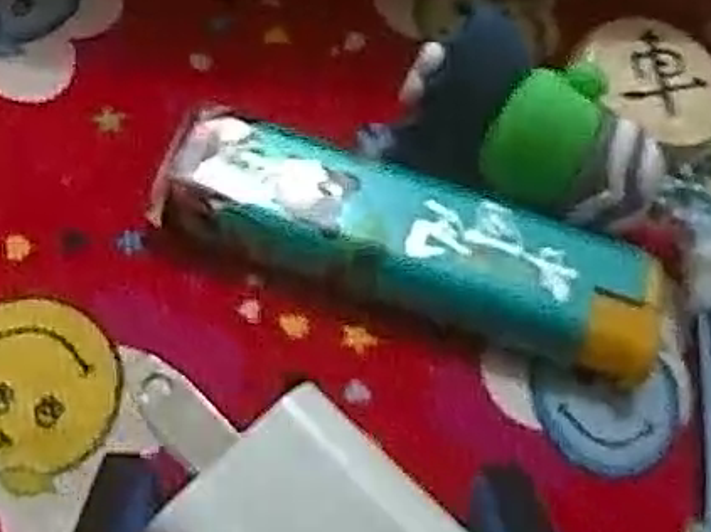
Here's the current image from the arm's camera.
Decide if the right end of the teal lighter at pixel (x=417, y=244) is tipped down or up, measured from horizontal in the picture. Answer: down
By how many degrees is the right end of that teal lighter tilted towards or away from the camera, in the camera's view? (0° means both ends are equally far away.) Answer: 7 degrees away
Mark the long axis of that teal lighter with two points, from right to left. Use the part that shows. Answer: (x=666, y=334) and (x=167, y=154)
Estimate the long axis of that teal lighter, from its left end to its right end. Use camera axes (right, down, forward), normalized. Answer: x=0.94, y=0.34, z=0.06
